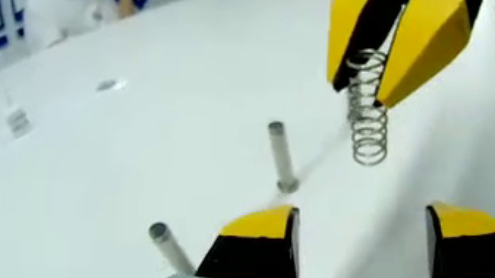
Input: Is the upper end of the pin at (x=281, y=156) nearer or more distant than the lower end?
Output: Nearer
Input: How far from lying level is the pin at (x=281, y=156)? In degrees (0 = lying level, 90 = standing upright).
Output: 88 deg
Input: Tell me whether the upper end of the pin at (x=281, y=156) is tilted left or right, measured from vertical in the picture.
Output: Left
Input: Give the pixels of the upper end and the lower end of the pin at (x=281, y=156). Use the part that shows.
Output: (x=274, y=120) and (x=289, y=192)
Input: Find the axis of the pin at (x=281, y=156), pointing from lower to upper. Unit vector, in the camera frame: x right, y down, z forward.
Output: (-0.20, -0.79, -0.58)
